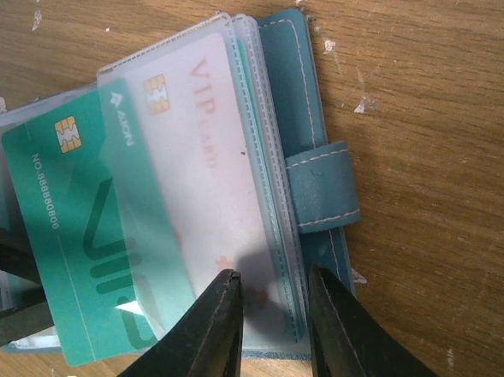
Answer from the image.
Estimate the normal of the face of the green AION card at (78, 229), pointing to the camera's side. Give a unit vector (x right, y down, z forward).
(-0.27, 0.05, -0.96)

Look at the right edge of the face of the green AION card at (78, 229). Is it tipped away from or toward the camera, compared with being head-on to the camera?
toward the camera

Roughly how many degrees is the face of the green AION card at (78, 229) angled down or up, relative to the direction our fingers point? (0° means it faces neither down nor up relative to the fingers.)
26° up

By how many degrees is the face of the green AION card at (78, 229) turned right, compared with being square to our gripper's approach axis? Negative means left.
-12

